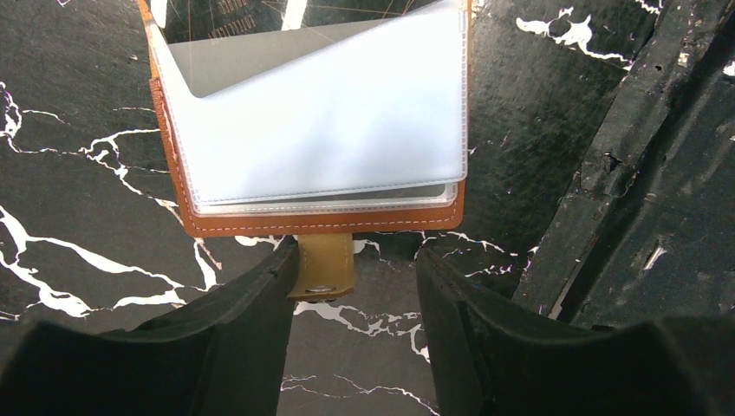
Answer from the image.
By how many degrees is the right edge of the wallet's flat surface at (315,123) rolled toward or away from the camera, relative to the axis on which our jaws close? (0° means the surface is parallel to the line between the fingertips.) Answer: toward by 1°
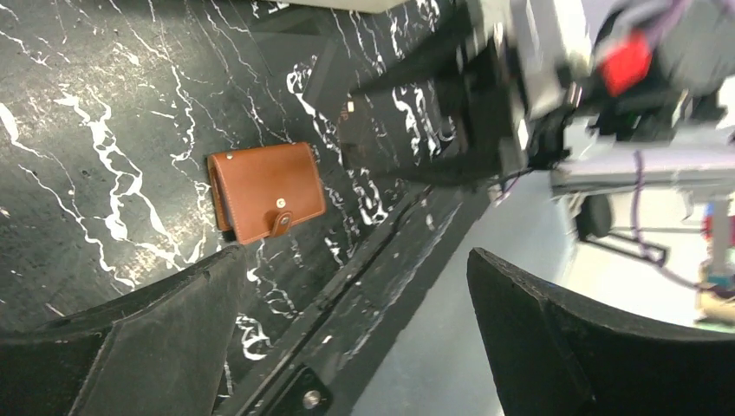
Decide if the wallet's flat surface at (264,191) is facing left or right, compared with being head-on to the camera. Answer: right
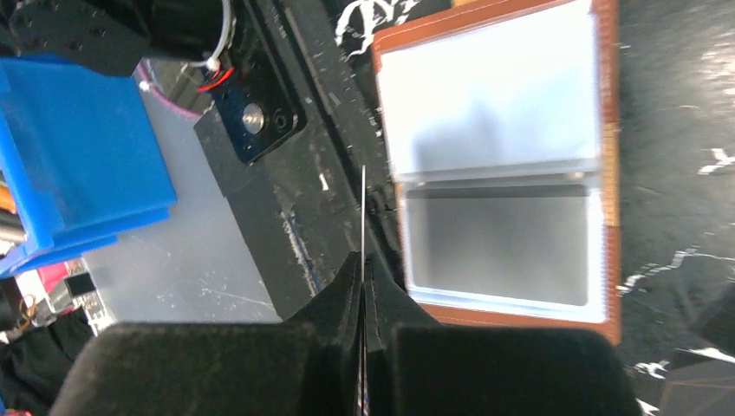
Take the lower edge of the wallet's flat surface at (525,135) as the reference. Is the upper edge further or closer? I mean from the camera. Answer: closer
